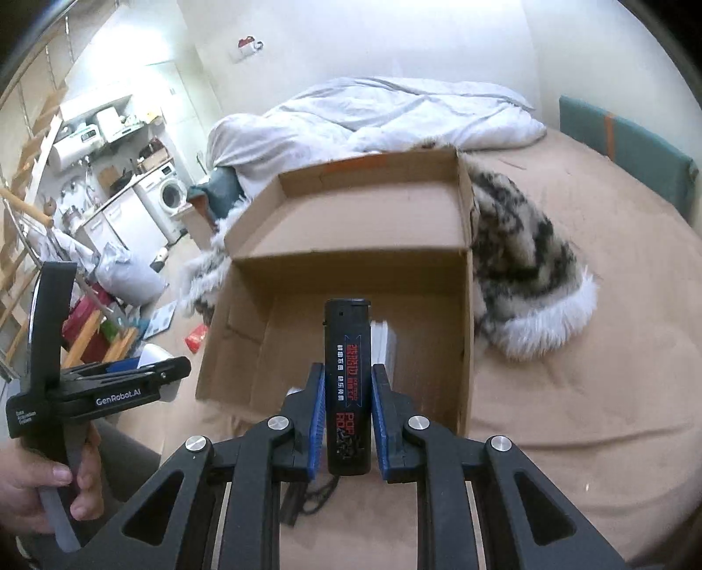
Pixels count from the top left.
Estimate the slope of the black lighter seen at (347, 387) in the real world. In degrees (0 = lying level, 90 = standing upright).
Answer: 32 degrees
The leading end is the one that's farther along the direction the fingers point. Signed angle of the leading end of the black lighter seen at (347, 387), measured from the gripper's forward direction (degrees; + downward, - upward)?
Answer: -64
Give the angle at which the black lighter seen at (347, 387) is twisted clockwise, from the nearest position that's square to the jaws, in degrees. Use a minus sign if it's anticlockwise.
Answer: 0
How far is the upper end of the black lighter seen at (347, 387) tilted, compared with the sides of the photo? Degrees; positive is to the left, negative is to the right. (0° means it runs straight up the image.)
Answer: 0
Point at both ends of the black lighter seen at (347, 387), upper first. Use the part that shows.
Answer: (347, 298) and (348, 475)
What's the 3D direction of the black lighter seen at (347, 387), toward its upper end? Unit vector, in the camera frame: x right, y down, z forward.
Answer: (0.00, -0.96, 0.27)
